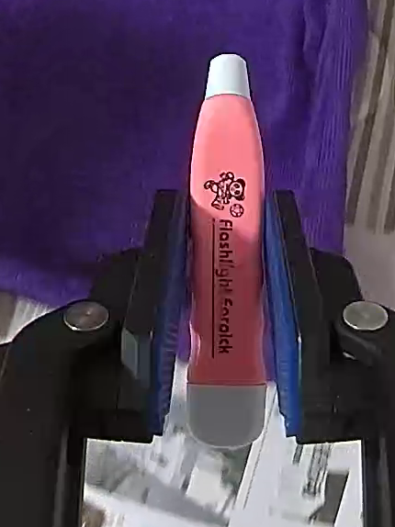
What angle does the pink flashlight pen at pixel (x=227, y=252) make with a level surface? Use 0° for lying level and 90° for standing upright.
5 degrees.
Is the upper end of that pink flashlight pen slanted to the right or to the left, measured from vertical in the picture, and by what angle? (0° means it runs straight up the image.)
0 degrees.
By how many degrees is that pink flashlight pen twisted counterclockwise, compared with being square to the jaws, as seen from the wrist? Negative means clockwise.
0
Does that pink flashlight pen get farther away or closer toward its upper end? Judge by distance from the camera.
Farther away.
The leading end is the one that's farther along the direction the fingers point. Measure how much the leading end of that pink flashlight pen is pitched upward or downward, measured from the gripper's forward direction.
Up by 47 degrees.
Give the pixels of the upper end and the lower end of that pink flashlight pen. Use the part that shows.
(x=227, y=54) and (x=228, y=448)
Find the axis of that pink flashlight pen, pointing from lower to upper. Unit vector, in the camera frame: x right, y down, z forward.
[0.01, -0.99, 0.14]
